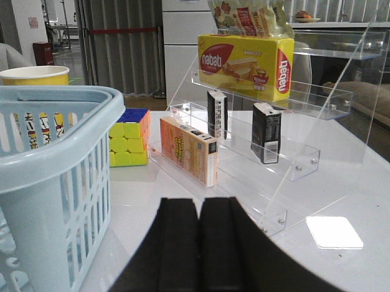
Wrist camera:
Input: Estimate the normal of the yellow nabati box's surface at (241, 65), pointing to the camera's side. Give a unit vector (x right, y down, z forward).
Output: [-0.82, 0.27, -0.51]
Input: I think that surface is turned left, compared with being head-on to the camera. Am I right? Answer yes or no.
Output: yes
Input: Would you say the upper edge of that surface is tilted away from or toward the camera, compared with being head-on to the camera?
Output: toward
